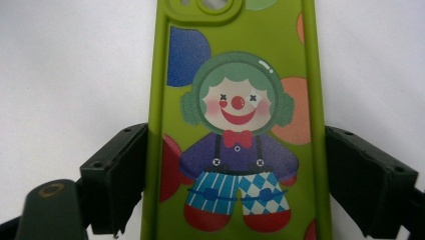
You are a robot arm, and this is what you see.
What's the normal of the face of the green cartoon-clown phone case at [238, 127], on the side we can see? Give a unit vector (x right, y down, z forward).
(-0.03, -0.19, -0.98)

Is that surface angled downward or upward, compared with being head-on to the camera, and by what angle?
9 deg up

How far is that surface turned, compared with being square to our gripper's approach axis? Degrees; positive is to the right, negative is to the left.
-3

